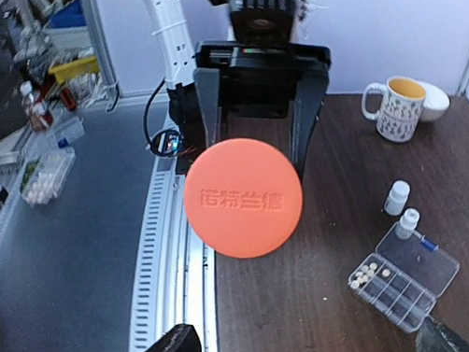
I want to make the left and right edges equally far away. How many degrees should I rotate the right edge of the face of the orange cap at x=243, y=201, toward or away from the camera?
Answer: Turn it 4 degrees away from the camera.
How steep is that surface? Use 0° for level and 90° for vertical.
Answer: 45 degrees.
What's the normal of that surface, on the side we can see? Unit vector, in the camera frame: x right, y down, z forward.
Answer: [-0.10, 0.05, -0.99]
